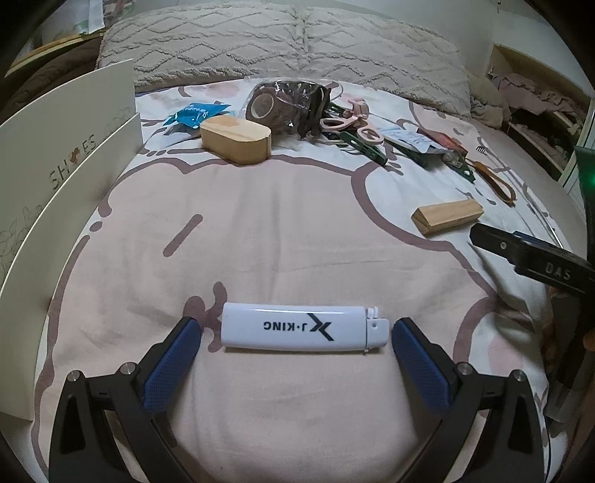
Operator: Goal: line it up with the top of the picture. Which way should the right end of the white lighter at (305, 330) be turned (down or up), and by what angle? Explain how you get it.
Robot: Ends: right (389, 329); left (221, 323)
Result: Turn it up by 2 degrees
